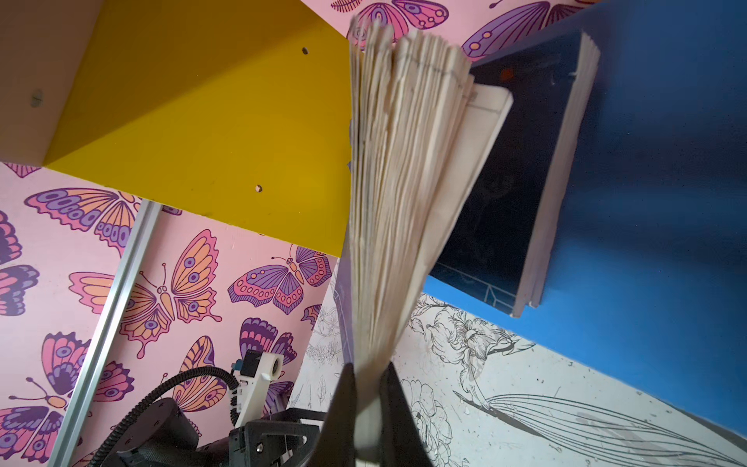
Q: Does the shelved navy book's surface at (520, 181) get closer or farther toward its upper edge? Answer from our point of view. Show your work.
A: Normal (right, down, forward): x=-0.83, y=-0.17, z=-0.54
Result: Farther.
